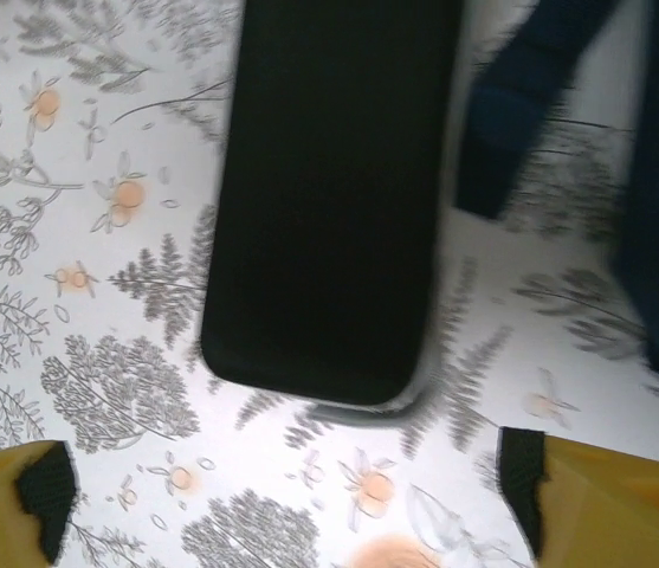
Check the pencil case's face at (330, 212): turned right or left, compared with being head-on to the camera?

left

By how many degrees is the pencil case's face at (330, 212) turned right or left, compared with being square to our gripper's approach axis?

15° left

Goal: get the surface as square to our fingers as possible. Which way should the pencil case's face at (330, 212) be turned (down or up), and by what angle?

turn it 24° down

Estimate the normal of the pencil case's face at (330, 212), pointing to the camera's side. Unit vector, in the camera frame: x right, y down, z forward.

x=-0.14, y=0.03, z=-0.99

